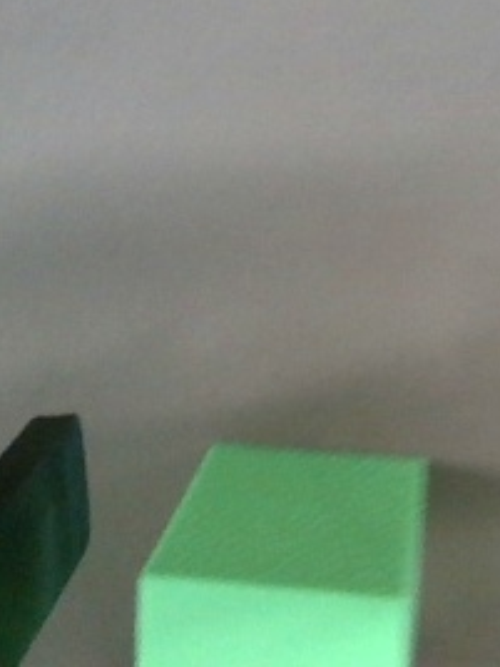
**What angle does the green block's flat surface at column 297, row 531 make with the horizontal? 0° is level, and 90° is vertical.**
87°

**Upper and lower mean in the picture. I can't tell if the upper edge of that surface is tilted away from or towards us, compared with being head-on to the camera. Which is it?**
Away

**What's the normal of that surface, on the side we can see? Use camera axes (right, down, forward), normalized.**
[0.05, -0.94, -0.33]

